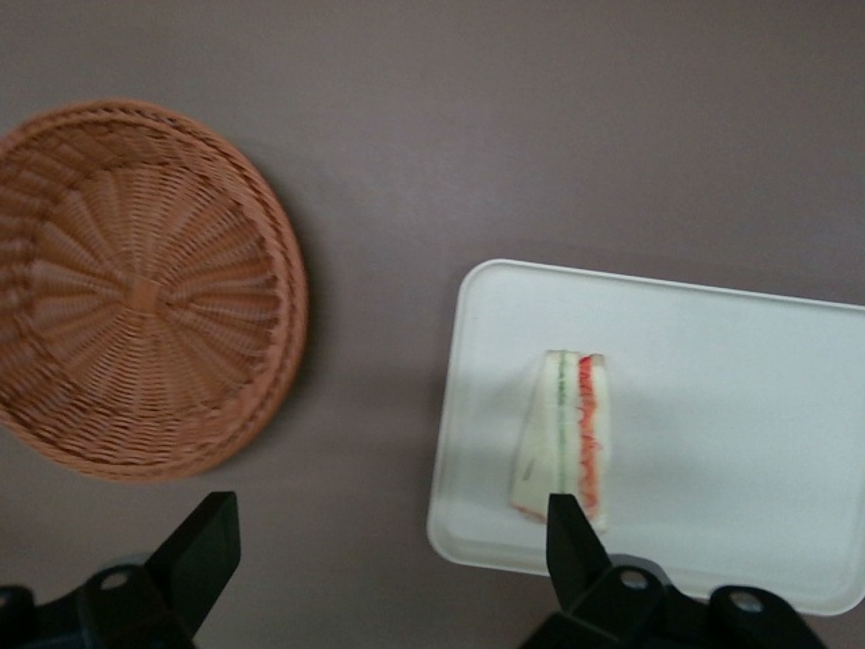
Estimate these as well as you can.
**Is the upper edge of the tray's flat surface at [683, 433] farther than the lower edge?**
no

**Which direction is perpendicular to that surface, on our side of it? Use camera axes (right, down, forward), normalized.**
x=-0.05, y=0.09, z=-0.99

